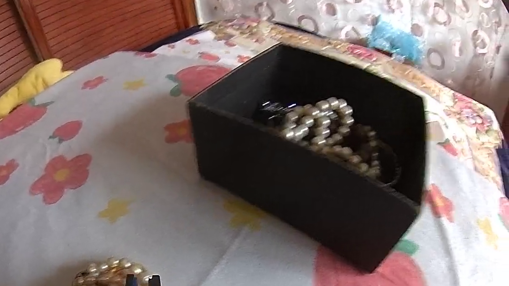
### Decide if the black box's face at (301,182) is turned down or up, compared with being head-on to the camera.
down

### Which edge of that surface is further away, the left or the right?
left

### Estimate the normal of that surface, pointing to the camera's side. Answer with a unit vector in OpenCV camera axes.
x=-0.50, y=0.51, z=-0.70

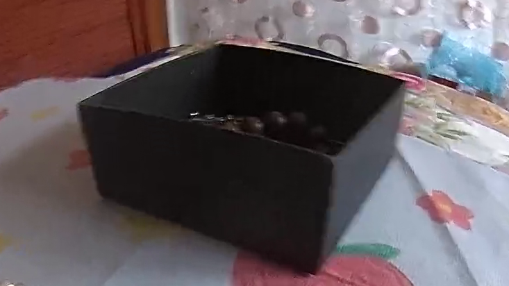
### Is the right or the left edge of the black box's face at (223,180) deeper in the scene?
left

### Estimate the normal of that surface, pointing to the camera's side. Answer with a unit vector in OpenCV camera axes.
x=-0.48, y=0.38, z=-0.79

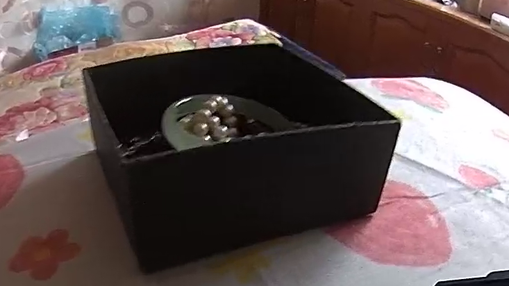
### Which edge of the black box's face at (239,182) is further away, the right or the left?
right

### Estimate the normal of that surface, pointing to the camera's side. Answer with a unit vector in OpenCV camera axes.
x=0.43, y=0.45, z=-0.78

